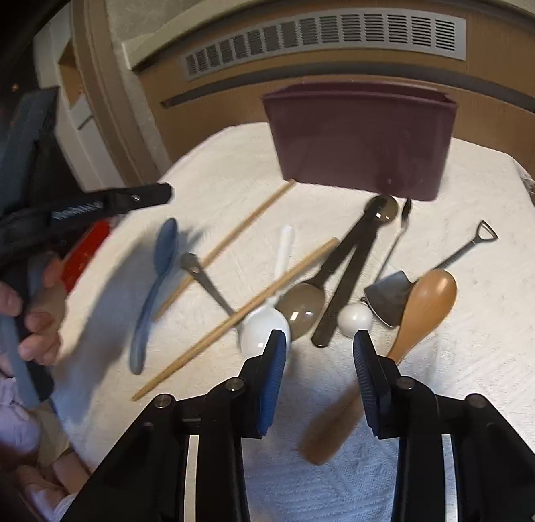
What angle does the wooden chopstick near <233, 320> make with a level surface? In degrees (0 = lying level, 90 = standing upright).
1°

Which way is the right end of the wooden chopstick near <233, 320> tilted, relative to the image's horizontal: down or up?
Up

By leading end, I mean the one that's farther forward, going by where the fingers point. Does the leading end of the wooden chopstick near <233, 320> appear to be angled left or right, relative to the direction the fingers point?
Right

